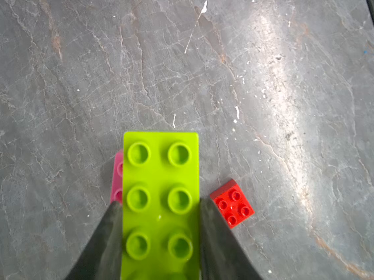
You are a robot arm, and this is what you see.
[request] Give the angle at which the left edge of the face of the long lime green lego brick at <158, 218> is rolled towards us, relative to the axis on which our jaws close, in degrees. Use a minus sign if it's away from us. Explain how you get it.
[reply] Normal (right, down, forward): (0.05, 0.06, -1.00)
Line between the fingertips: (0.99, -0.02, 0.11)
Result: -3
